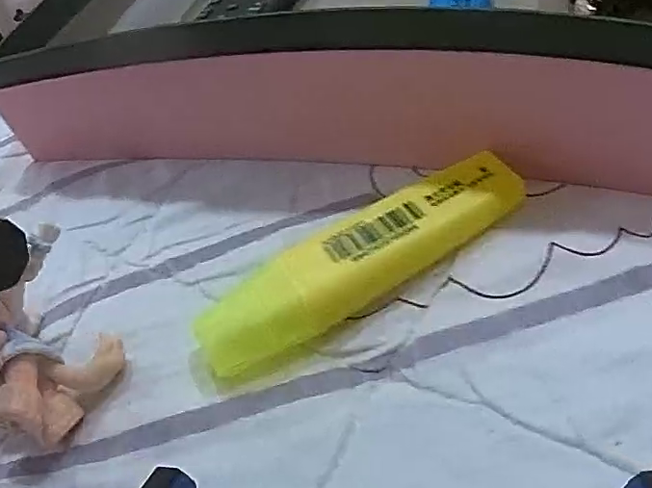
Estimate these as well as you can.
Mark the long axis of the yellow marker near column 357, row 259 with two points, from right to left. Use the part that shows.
column 514, row 168 and column 203, row 355
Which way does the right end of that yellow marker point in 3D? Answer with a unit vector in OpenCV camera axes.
x=0.84, y=-0.50, z=0.21
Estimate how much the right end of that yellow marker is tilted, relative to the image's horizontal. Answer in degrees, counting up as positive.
31
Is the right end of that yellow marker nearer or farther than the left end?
Farther.
